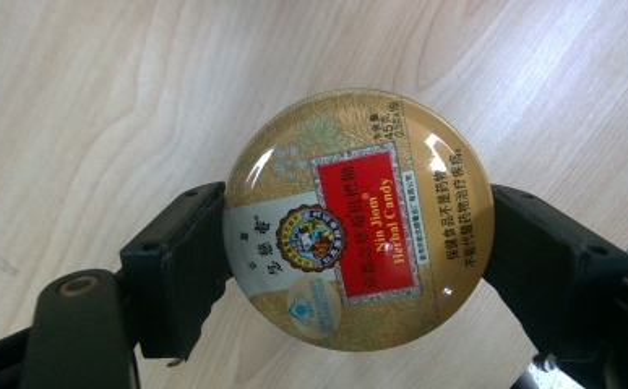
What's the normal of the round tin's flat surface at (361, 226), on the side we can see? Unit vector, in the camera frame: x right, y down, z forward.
[-0.05, 0.18, -0.98]
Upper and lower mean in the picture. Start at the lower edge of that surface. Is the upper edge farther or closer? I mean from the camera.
Closer.
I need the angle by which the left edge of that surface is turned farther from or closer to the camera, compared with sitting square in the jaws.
2 deg farther.
